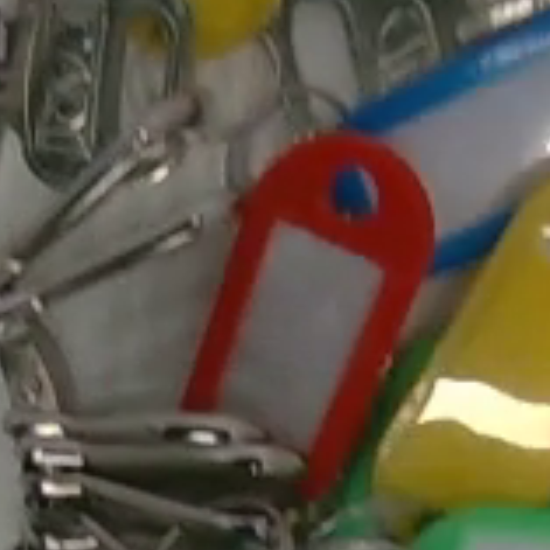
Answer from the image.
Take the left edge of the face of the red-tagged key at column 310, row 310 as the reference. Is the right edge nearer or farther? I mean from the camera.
nearer
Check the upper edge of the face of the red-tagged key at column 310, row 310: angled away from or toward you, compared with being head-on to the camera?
toward
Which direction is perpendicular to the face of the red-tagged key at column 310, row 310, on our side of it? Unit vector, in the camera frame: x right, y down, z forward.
(-0.35, 0.27, -0.90)
